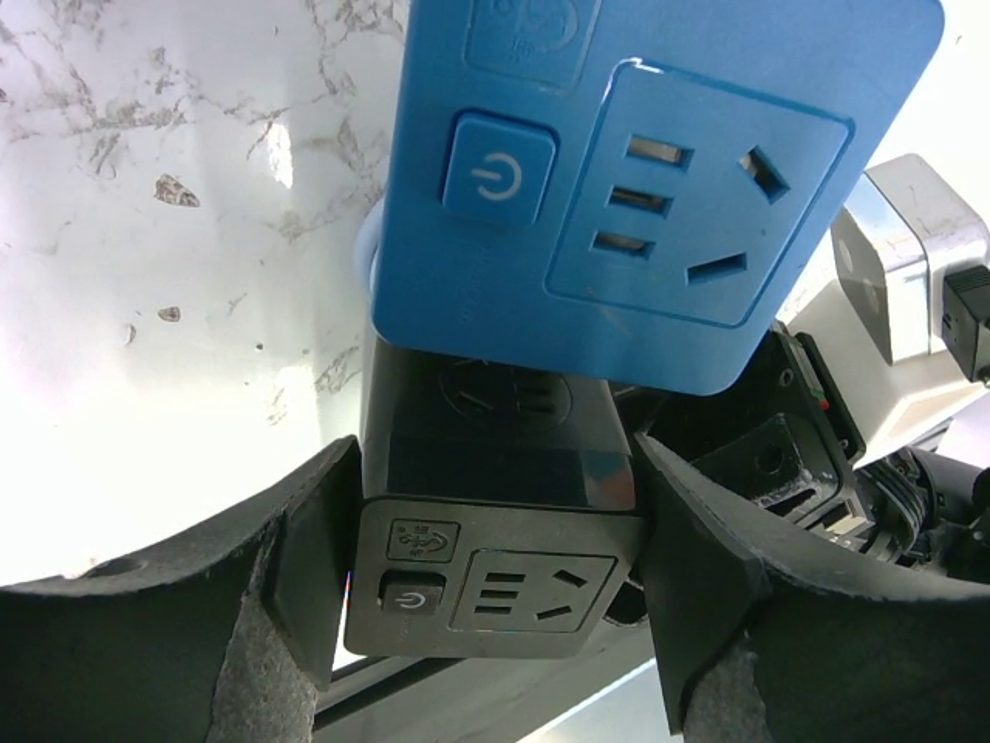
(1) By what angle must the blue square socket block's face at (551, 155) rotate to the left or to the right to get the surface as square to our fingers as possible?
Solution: Turn it 5 degrees left.
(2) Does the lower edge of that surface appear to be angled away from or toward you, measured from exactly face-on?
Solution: Away.
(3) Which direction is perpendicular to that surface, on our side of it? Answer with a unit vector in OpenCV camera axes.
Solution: x=0.07, y=0.62, z=-0.78
